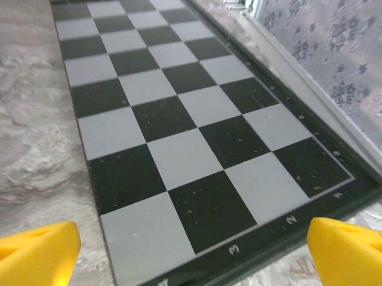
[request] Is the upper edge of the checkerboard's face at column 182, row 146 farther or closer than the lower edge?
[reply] Farther.
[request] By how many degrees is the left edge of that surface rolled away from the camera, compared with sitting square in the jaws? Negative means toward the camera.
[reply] -5
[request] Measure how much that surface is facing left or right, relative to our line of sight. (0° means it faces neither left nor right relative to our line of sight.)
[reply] Right by 3 degrees.
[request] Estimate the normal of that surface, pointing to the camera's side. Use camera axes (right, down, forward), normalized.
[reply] [0.07, -0.62, -0.78]
